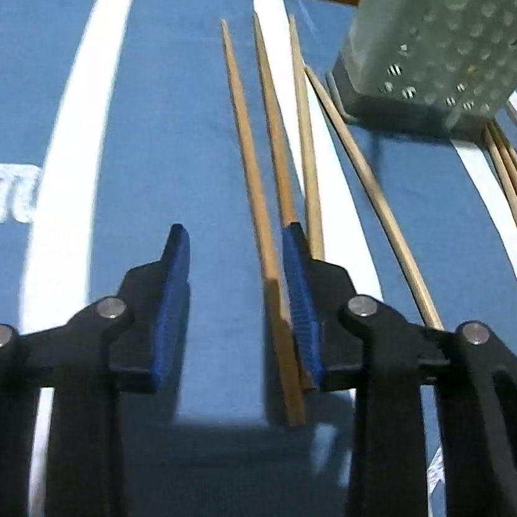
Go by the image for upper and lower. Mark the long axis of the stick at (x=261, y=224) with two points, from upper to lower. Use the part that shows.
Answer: (x=223, y=20) and (x=297, y=425)
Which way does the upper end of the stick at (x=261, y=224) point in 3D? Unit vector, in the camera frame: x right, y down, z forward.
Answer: x=-0.15, y=-0.91, z=0.37
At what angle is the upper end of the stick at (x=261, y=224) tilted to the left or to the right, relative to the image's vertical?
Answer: 10° to the left
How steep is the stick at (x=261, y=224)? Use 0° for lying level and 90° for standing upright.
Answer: 0°
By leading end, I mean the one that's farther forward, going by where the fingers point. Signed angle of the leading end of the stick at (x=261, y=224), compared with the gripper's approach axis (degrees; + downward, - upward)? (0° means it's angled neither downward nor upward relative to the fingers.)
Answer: -34
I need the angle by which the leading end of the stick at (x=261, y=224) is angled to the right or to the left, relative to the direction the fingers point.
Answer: 9° to the left
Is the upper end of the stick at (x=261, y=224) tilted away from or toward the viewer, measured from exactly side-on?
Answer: away from the viewer
